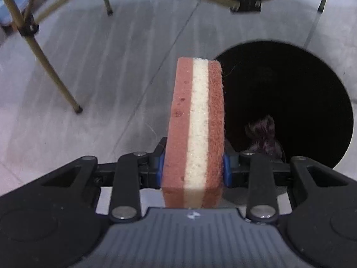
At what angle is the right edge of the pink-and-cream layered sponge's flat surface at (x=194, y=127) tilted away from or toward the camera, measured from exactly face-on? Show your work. Normal (right, down, forward): x=0.01, y=-0.55, z=-0.83
Result: 4 degrees away
